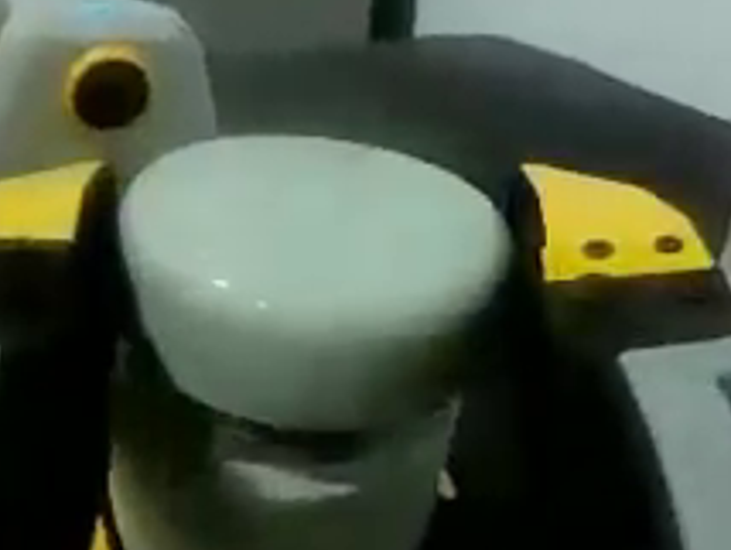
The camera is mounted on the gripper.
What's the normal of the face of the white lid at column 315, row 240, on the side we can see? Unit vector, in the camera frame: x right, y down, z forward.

[0.09, -0.74, -0.66]

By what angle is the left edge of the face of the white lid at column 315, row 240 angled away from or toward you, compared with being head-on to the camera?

Toward me by 6°.

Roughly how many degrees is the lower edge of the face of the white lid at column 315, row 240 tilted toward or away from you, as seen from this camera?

Toward me by 51°.

